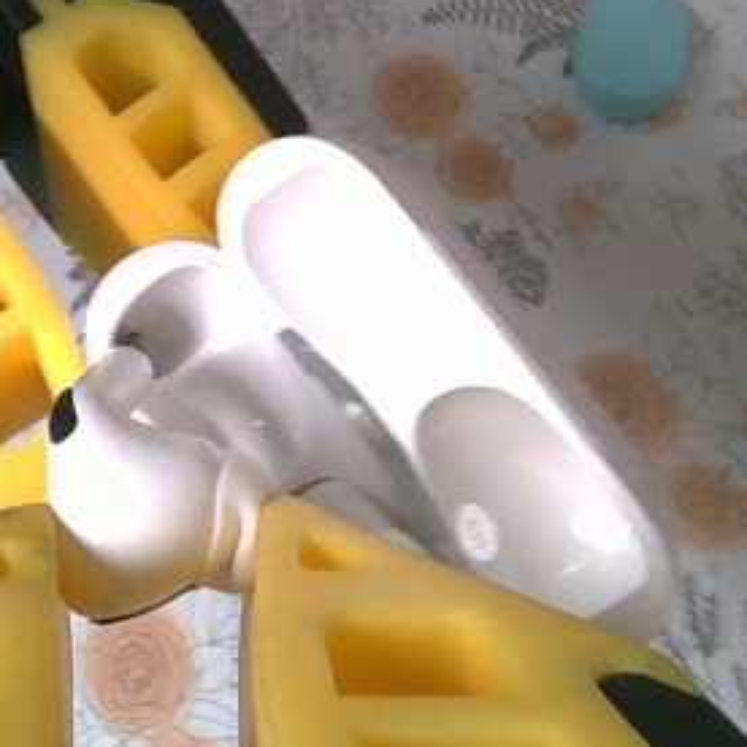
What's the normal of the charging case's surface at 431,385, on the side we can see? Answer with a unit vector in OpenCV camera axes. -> x=-0.44, y=0.36, z=-0.82
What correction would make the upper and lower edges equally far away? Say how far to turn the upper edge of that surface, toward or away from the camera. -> turn it 24° away from the camera
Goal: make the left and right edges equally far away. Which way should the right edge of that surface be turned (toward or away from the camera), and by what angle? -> turn it 25° away from the camera
